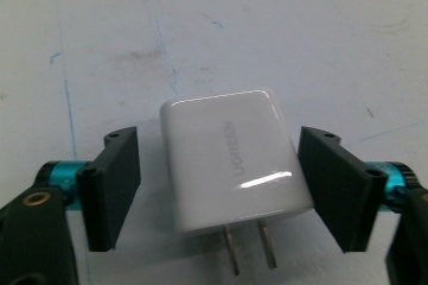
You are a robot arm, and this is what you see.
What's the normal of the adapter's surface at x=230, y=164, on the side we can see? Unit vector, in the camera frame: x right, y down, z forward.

[0.08, -0.43, -0.90]

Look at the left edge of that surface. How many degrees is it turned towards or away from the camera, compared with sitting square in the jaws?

1° towards the camera

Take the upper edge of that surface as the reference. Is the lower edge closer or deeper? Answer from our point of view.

closer

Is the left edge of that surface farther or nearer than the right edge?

nearer

